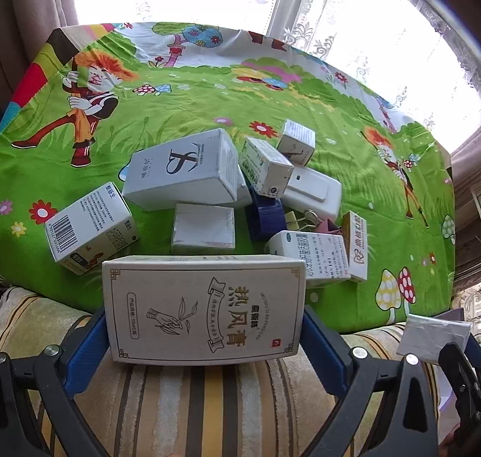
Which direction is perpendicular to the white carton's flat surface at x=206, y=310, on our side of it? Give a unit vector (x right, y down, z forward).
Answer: (0.22, -0.10, -0.97)
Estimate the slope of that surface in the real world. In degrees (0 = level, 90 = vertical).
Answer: 20 degrees
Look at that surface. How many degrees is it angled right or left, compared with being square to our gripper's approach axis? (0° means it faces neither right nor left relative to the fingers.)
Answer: right by 3 degrees
